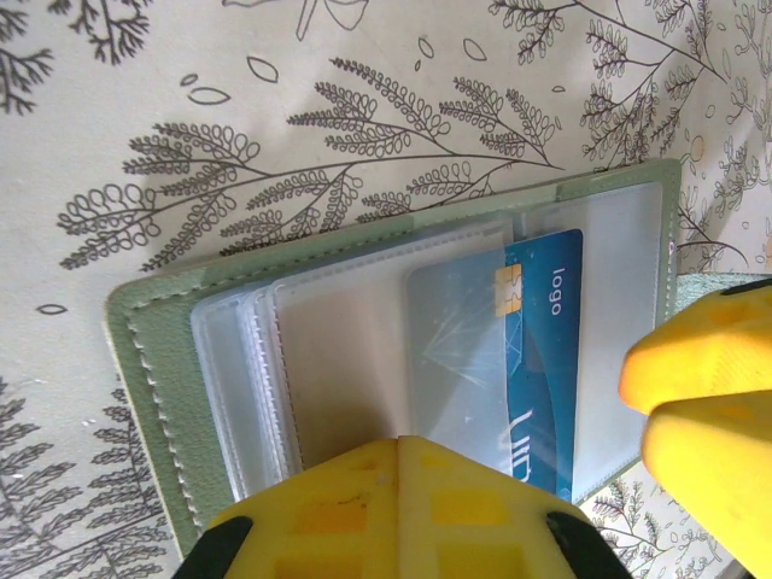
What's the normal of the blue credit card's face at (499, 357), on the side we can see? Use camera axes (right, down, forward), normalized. (0.53, 0.15, -0.84)
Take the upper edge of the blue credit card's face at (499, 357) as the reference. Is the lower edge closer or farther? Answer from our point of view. farther
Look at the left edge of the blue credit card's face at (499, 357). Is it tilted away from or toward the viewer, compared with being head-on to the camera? toward
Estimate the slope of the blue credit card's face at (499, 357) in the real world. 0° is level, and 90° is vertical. 3°
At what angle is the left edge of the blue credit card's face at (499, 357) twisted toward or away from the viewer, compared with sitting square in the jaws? 33° toward
